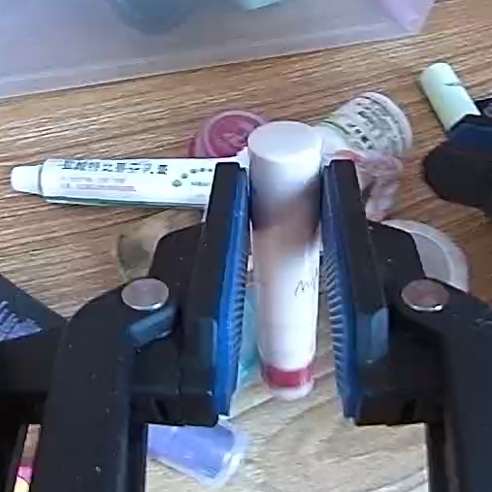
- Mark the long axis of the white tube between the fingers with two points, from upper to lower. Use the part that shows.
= [286, 121] and [288, 397]
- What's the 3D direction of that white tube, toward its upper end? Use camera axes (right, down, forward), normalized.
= (-0.04, -0.76, -0.65)
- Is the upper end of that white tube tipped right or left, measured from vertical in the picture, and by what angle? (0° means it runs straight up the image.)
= 0 degrees
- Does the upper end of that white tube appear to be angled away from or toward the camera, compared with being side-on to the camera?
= toward the camera
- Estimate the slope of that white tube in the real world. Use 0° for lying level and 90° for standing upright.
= 67 degrees
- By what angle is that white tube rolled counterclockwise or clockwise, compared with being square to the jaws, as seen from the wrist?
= counterclockwise by 1 degree
